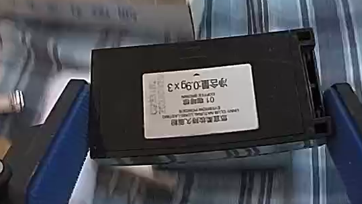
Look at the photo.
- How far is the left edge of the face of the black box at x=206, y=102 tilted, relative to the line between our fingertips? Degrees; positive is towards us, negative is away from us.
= -5
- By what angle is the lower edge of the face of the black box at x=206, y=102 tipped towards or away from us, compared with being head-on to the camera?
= Towards by 15 degrees
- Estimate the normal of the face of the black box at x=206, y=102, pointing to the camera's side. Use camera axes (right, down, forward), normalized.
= (-0.14, -0.27, -0.95)
